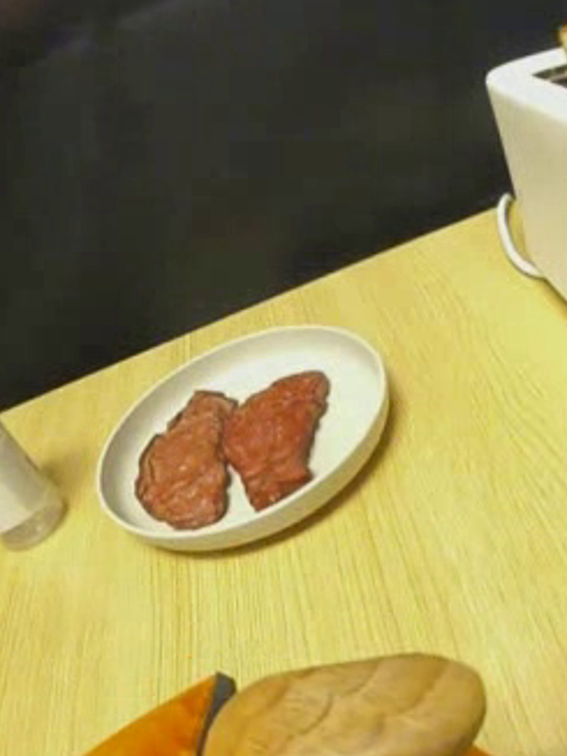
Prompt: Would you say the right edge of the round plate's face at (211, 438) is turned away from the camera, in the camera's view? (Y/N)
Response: N

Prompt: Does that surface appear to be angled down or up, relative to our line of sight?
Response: up

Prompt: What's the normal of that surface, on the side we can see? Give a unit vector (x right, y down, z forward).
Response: (-0.41, -0.72, -0.56)

